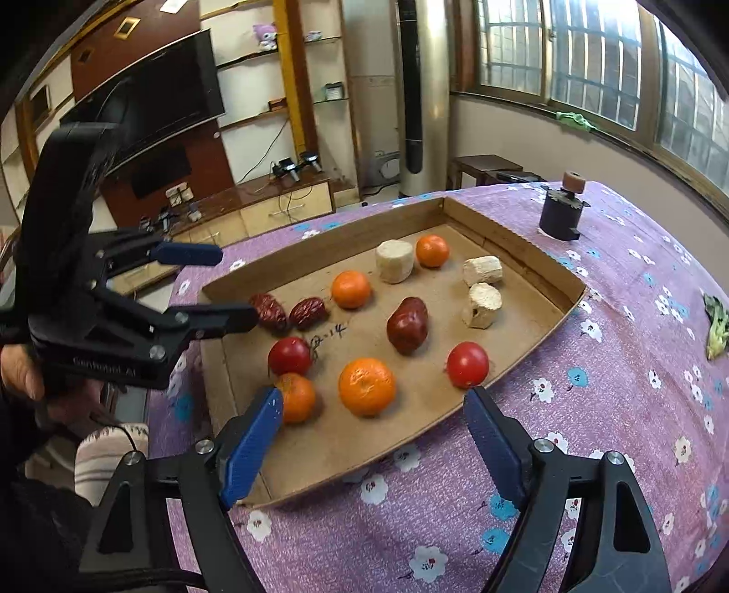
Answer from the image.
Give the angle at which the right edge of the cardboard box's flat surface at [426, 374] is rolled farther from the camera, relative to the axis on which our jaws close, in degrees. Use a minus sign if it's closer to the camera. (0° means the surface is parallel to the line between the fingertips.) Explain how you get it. Normal (right, down, forward): (-0.09, -0.71, -0.70)
Line between the fingertips: (1.00, 0.00, -0.02)
Result: -4
